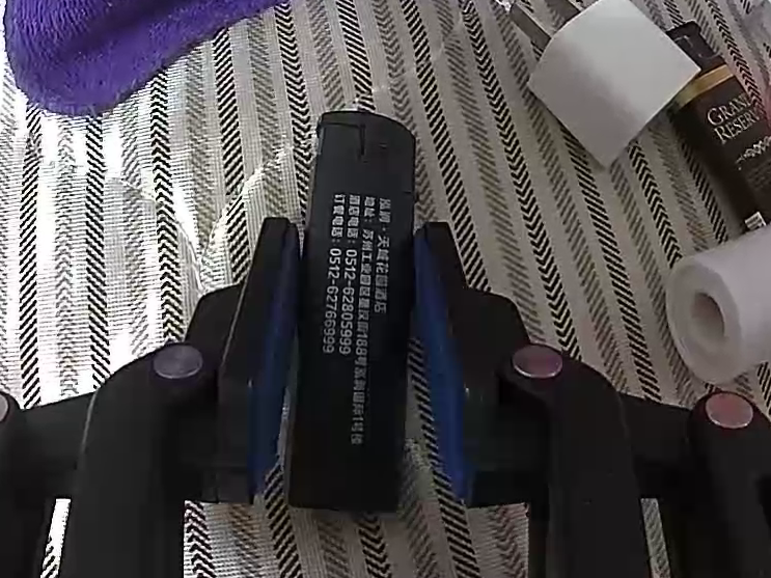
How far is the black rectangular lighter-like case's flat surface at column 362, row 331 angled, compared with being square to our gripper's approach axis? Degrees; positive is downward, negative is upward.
-44
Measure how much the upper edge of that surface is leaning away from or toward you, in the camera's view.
away from me by 6°
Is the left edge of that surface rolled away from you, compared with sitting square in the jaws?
no
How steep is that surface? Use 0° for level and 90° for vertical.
6°
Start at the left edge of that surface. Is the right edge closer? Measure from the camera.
no
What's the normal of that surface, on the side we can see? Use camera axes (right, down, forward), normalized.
[0.20, -0.18, -0.96]
